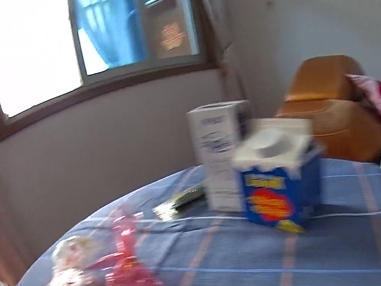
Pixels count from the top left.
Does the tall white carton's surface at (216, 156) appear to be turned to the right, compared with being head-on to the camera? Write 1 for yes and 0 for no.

0

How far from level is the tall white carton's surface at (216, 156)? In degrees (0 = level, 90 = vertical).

87°

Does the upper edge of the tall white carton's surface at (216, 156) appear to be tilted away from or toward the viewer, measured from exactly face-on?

Toward the viewer

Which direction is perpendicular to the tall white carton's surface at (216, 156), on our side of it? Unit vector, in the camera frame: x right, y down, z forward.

[-0.57, 0.28, -0.77]

